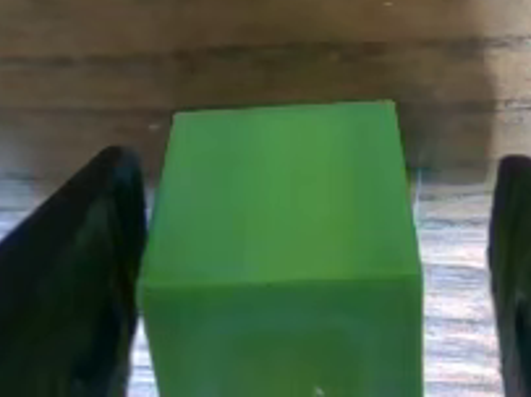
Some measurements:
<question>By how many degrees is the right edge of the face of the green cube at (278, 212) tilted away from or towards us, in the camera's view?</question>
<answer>Towards by 4°.</answer>
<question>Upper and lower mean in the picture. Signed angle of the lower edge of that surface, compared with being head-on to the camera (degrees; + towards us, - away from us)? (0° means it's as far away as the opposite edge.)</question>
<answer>43</answer>
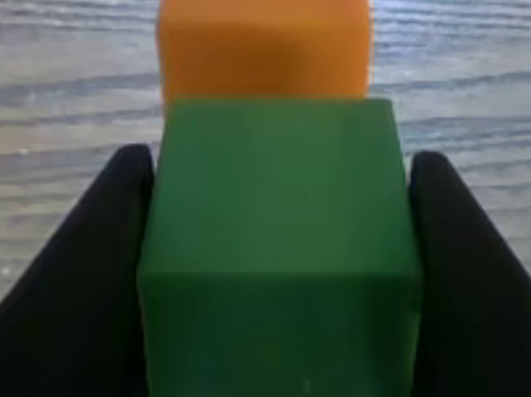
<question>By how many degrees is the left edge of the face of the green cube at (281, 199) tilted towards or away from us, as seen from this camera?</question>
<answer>0°.</answer>
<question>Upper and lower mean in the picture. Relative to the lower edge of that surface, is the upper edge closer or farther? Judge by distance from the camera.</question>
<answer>Farther.</answer>
